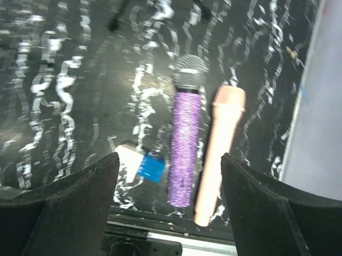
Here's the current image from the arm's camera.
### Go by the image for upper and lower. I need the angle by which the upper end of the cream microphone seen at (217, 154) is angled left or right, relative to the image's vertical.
Right by 14 deg.

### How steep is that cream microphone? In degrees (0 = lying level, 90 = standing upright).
5 deg.

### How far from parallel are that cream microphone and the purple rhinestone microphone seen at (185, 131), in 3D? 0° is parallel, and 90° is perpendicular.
7 deg.

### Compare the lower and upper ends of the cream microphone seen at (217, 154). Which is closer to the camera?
Upper.

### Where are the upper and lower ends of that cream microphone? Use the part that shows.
(234, 86) and (199, 225)

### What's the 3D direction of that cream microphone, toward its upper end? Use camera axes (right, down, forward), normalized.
[0.20, -0.97, -0.15]

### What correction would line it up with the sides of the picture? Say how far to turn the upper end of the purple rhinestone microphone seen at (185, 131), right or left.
Turn it left by 5 deg.

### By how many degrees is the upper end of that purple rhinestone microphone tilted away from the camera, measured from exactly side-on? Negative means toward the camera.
-9

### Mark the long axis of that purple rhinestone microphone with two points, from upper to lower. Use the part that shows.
(191, 54) and (178, 207)

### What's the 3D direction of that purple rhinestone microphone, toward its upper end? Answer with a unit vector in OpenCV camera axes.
[0.08, -0.99, -0.12]

